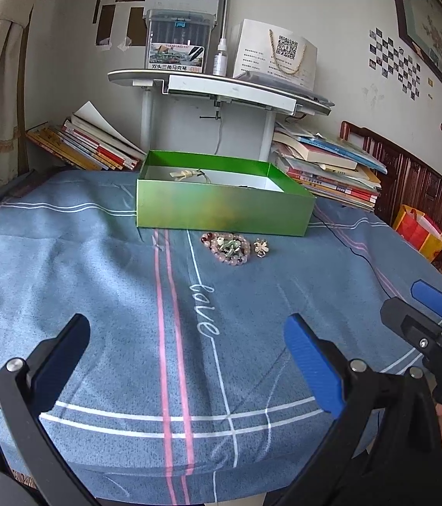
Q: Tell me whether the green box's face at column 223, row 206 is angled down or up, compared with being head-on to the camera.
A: Down
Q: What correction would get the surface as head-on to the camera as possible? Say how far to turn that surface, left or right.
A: Turn it left by 13°
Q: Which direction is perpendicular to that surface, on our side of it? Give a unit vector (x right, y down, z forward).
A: (0.18, 0.60, -0.78)
